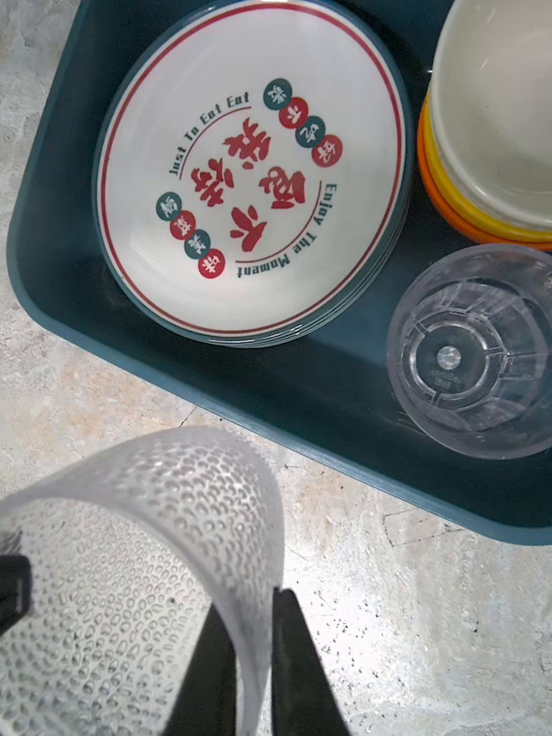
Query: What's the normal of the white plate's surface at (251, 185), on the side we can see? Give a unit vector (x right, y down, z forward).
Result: x=-0.20, y=-0.05, z=-0.98
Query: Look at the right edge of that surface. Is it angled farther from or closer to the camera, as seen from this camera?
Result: Closer.
